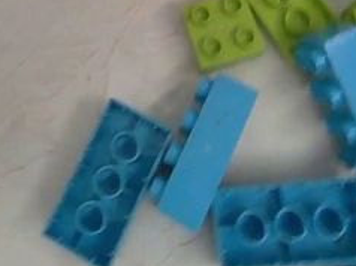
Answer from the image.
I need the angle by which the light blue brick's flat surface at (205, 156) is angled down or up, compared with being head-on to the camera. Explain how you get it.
Normal (right, down, forward): [0.02, -0.08, -1.00]
Result: 3 degrees up
